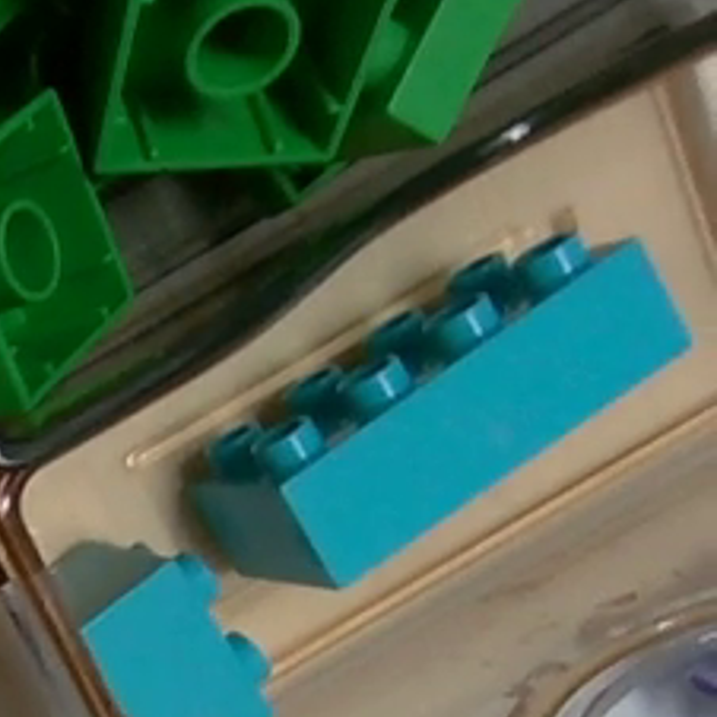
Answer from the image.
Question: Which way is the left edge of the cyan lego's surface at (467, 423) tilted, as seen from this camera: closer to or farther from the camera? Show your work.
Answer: Normal (right, down, forward): [0.52, -0.05, -0.85]
Result: Closer to the camera.

